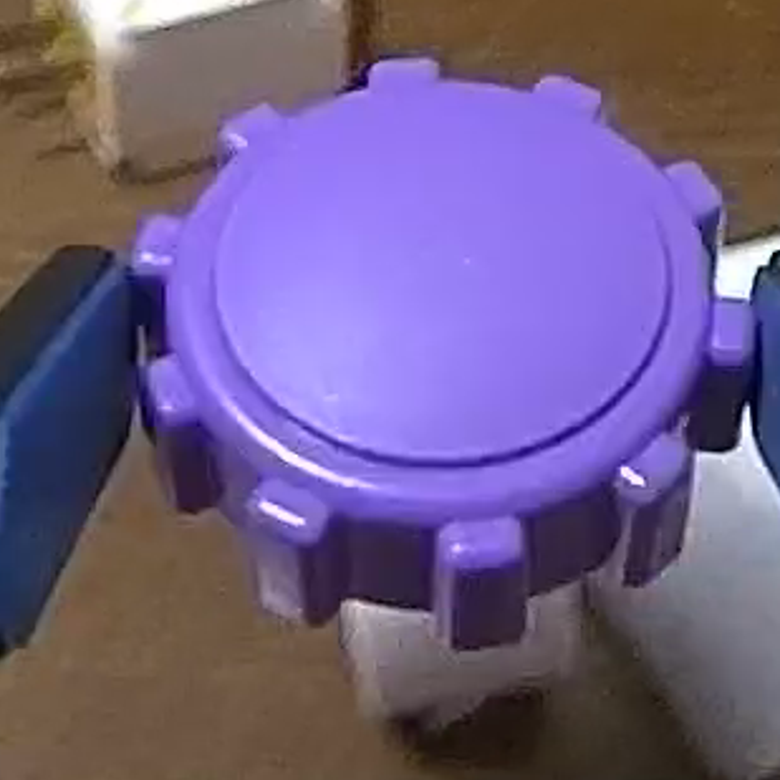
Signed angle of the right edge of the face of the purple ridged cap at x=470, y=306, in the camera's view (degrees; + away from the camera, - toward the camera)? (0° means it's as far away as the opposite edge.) -1
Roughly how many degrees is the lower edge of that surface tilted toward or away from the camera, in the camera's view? toward by 34°
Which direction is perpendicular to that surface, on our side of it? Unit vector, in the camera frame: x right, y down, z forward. [-0.05, -0.53, -0.85]
